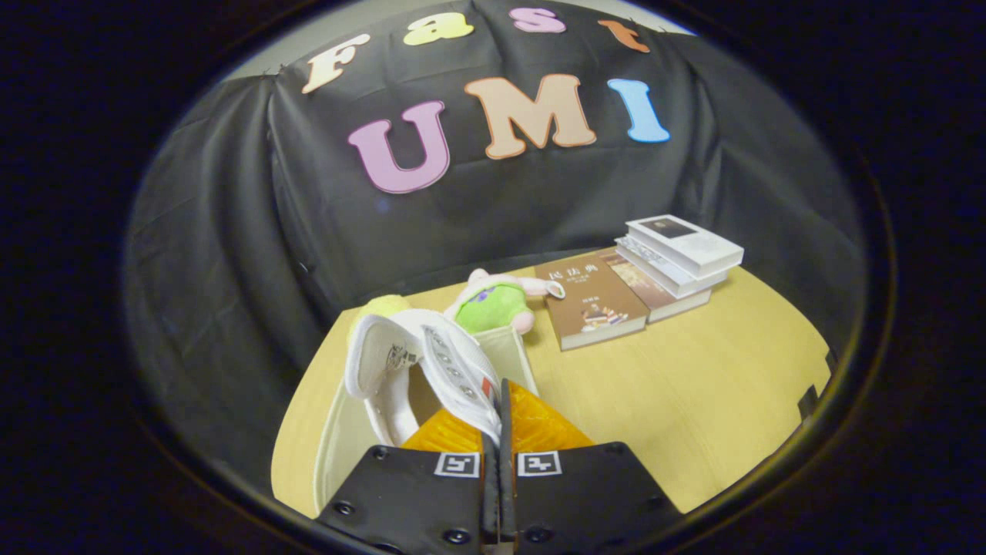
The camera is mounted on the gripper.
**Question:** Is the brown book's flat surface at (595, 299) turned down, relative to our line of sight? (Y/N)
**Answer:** N

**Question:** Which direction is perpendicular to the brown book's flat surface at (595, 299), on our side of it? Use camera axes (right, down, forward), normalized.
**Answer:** [-0.21, -0.85, -0.48]

